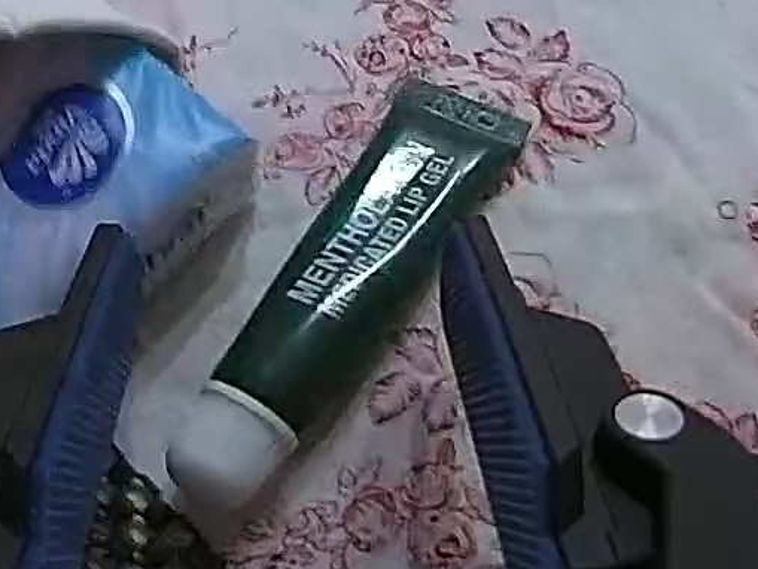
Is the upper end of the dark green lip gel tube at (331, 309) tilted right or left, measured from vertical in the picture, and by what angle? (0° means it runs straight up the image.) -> Right by 34 degrees.
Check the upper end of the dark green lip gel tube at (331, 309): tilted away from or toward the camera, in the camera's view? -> Away.
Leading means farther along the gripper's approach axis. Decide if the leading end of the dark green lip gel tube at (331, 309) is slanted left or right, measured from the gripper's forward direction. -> Right.
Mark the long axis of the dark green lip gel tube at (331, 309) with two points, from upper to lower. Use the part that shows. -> (475, 87) and (179, 523)
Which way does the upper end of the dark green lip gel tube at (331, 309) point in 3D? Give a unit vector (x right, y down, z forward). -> x=0.49, y=-0.77, z=0.40
